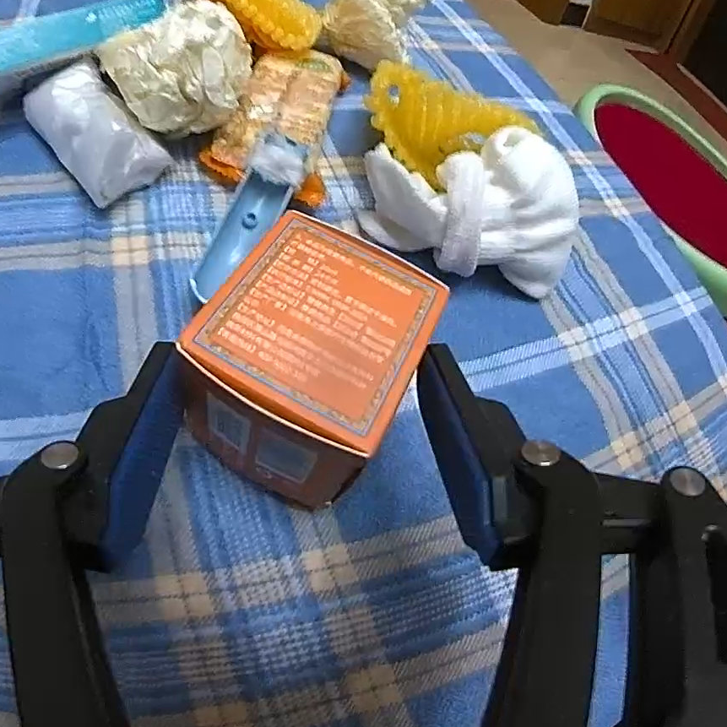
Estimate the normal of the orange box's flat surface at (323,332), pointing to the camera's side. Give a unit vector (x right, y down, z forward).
[0.23, -0.47, -0.85]
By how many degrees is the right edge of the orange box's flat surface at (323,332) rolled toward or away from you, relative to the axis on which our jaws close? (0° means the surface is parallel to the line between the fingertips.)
away from me by 7 degrees
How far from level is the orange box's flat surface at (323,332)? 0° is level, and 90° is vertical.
2 degrees
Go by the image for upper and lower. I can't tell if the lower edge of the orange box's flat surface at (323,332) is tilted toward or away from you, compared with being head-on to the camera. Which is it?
toward me
